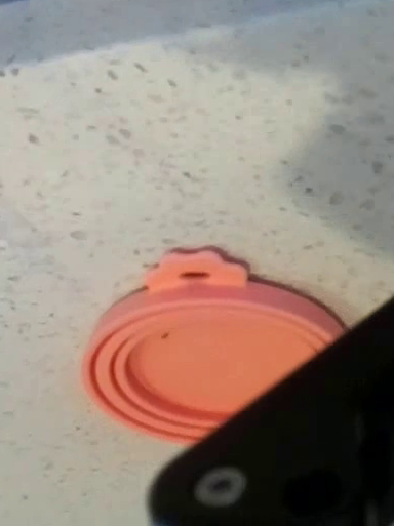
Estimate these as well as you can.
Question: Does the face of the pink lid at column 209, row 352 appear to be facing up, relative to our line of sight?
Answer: No.

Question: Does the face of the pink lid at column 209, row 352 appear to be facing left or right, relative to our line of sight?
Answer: Left.

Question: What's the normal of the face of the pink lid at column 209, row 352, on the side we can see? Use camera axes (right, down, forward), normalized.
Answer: [-0.16, 0.75, -0.64]

